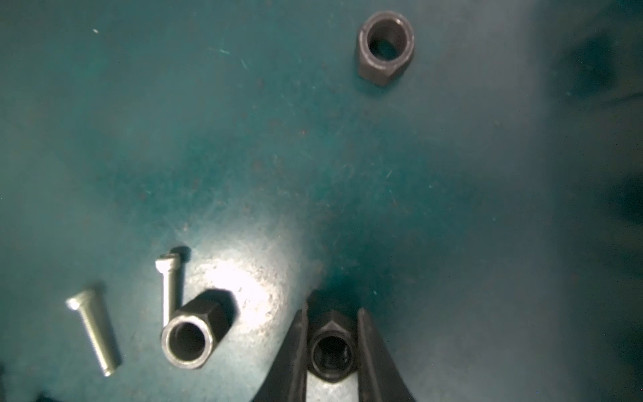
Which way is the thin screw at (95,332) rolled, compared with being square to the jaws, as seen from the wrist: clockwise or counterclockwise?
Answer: Counterclockwise
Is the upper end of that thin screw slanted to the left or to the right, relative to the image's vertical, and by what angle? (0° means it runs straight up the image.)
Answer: 23° to the left
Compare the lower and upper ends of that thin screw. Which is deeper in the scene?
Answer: The lower end
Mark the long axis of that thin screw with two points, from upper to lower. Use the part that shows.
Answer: (78,292) and (112,373)
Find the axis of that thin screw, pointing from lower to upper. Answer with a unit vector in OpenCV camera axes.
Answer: (-0.31, -0.95, -0.11)
